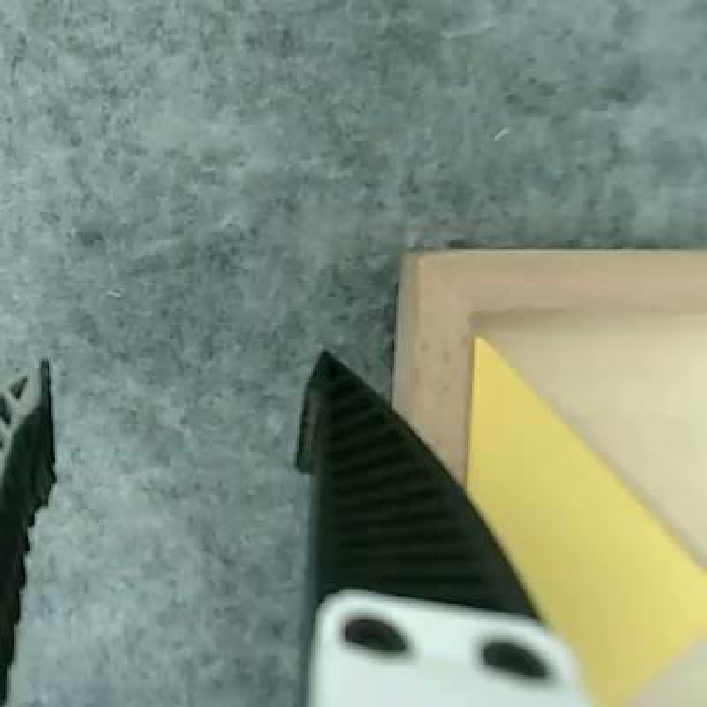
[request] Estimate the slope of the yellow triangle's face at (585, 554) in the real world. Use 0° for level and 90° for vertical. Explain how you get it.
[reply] Normal (right, down, forward): (0.28, 0.24, -0.93)
Up: (0.29, 0.21, -0.93)
Result: 2 degrees
